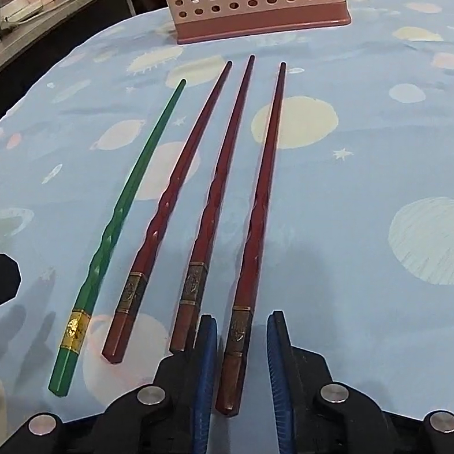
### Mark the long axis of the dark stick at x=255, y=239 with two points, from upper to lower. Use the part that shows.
x=283, y=62 and x=225, y=415

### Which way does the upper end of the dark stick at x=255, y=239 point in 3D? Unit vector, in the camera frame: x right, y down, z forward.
x=0.18, y=-0.78, z=0.60

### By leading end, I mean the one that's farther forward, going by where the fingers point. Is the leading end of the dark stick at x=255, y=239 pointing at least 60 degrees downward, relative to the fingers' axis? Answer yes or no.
no

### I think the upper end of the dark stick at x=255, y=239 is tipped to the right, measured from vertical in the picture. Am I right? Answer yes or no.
yes

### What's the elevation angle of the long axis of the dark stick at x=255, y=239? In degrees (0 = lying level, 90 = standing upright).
0 degrees

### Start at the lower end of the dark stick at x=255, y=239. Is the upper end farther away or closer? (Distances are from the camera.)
farther away

